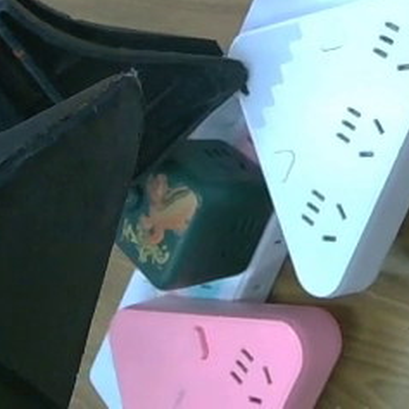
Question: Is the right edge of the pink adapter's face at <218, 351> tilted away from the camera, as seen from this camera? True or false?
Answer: false

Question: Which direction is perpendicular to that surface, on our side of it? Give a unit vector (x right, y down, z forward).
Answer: (-0.72, 0.04, -0.70)

